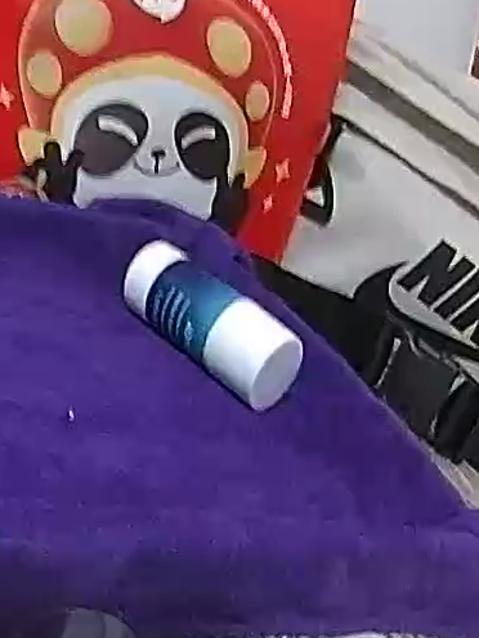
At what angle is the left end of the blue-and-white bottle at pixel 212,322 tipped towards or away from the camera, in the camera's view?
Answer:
Away from the camera by 26 deg
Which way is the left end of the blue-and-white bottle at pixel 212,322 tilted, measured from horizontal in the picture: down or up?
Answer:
Up
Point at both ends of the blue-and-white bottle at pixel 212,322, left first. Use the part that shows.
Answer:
130,260 and 290,388
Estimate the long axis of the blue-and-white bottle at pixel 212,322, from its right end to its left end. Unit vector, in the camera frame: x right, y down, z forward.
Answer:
x=-0.73, y=-0.54, z=0.42
